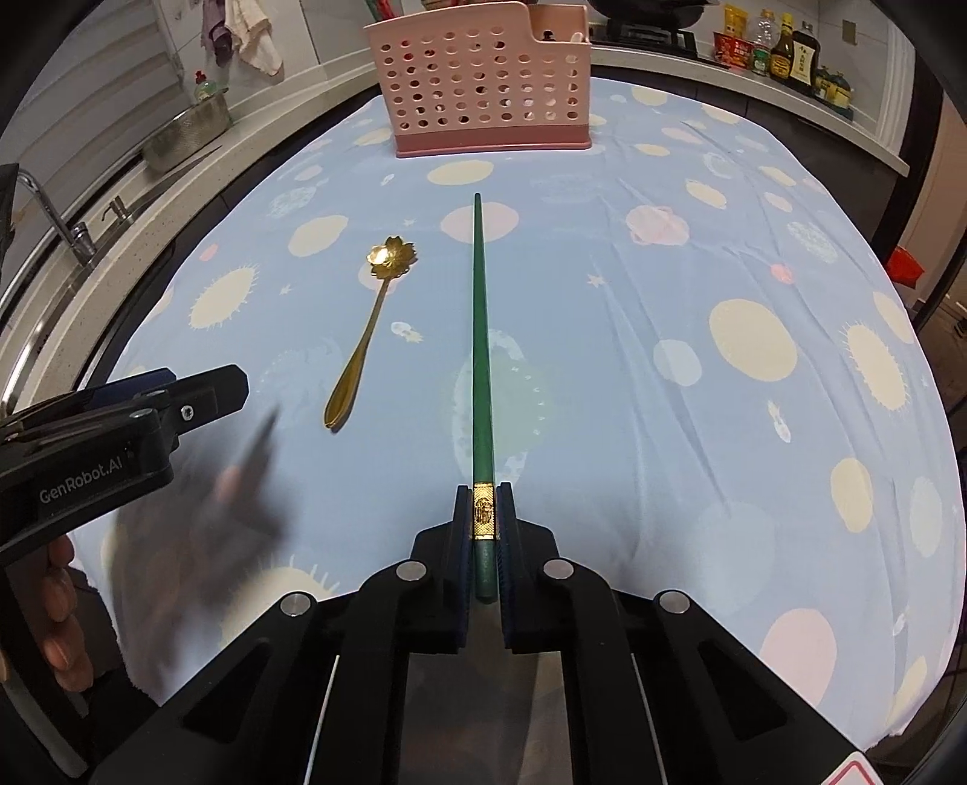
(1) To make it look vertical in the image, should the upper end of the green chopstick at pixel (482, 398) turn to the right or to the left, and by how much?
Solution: Turn it 1 degree right.
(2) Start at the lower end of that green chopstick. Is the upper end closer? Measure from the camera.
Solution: No.
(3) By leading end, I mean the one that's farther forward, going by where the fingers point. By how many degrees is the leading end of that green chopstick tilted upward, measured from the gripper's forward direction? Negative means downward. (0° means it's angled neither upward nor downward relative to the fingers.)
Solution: 43
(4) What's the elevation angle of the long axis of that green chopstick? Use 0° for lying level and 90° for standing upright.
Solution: 2 degrees.
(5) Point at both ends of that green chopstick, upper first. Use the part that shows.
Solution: (477, 193) and (487, 602)
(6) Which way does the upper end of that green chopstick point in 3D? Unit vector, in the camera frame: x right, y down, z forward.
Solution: [-0.02, -0.83, 0.56]
